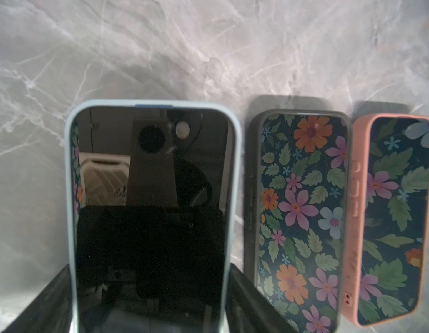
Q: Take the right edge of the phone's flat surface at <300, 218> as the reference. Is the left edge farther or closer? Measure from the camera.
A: Closer.
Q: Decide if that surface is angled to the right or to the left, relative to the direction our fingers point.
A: Right.
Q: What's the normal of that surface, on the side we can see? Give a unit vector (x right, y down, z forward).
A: (0.47, 0.06, -0.88)
